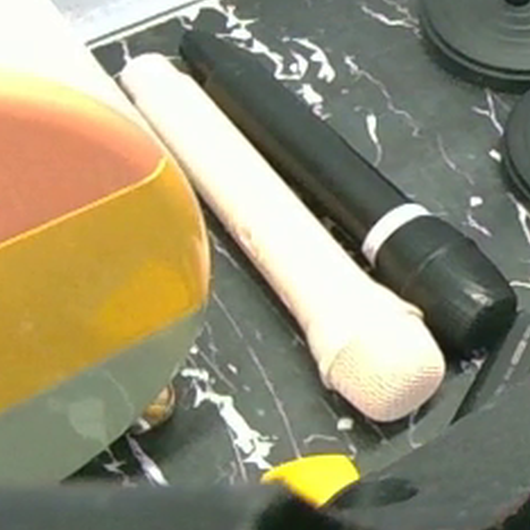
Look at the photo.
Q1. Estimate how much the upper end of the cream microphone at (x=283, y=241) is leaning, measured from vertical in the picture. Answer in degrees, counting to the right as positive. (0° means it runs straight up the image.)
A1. -39

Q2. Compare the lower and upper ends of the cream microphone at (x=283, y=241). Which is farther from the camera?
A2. The upper end

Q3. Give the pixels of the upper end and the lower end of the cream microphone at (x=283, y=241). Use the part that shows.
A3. (x=136, y=58) and (x=417, y=408)

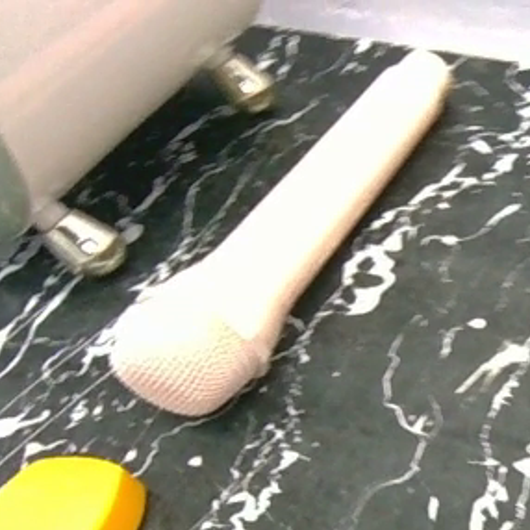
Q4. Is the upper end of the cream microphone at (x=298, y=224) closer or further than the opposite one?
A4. Further

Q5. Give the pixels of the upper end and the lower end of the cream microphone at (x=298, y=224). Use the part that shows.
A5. (x=442, y=61) and (x=143, y=399)

